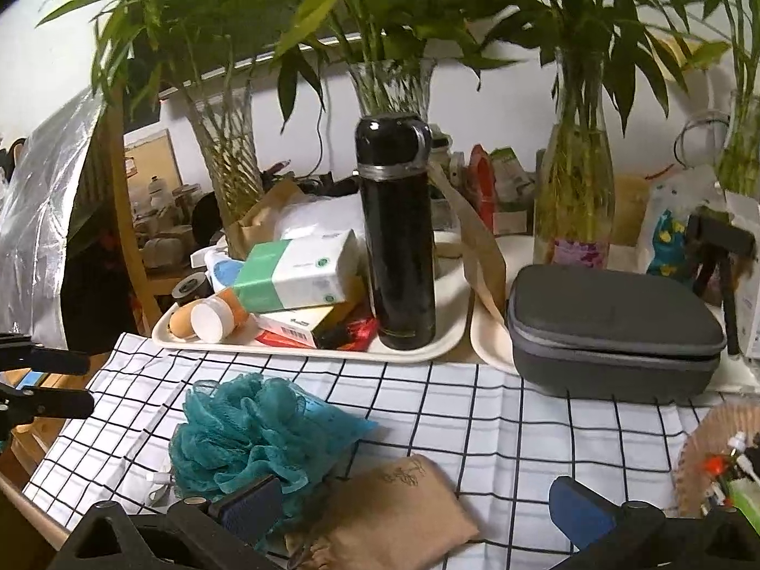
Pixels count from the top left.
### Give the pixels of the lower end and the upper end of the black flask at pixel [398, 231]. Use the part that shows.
[407, 350] and [389, 113]

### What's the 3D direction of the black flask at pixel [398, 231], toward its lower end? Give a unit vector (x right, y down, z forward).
x=0.10, y=0.85, z=0.52

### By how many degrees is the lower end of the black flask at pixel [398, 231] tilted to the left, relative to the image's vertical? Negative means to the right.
-4

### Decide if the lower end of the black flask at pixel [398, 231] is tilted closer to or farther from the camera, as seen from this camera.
Farther from the camera.

